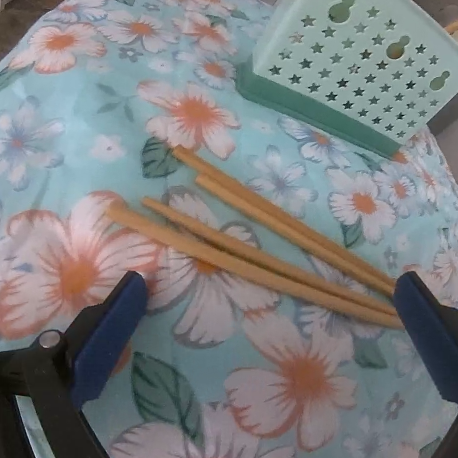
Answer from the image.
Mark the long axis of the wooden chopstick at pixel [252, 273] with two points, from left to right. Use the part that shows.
[107, 207] and [402, 325]
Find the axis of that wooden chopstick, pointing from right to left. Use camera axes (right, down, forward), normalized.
(-0.88, -0.40, -0.25)
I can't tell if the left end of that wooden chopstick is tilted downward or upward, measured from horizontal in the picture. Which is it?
up
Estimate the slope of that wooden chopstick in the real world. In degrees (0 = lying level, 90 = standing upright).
2 degrees
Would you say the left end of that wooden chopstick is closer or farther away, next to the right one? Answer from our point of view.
closer
